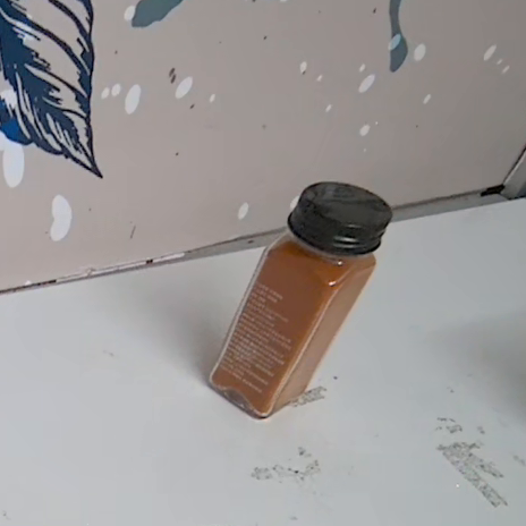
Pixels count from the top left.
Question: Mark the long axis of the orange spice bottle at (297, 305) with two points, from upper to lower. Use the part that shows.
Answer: (356, 186) and (244, 411)

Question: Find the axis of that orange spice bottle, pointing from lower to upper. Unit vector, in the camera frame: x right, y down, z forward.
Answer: (0.33, -0.86, -0.38)

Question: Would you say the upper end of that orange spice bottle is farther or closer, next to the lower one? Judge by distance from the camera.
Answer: closer

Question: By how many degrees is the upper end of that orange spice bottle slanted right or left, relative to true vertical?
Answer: left by 1°

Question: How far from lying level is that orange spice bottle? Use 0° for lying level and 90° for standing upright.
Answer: 87°

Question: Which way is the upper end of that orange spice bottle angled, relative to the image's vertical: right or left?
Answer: right

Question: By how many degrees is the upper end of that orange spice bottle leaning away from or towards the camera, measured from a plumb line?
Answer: away by 3°

